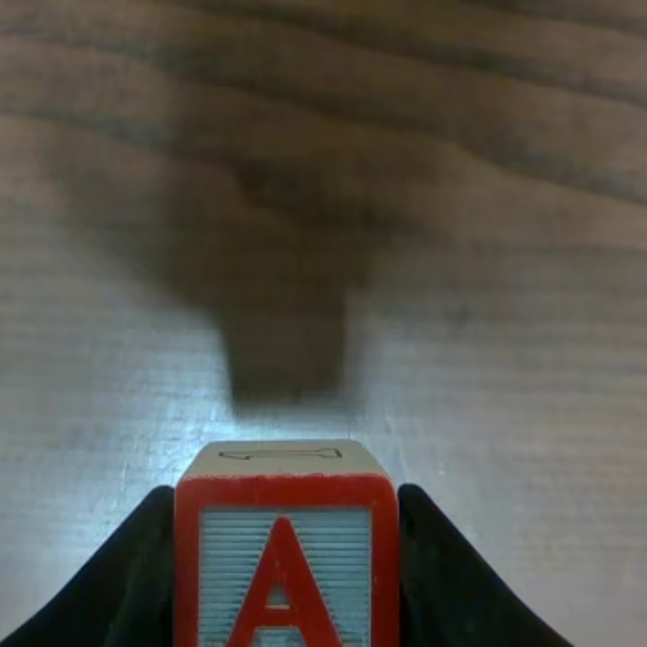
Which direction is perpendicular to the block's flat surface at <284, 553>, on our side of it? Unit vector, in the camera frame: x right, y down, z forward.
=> x=0.08, y=-0.06, z=-1.00
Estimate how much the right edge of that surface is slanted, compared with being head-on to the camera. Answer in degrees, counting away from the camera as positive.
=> 1
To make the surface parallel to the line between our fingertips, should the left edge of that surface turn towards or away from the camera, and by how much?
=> 0°
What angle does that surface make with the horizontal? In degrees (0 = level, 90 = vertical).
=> 19°
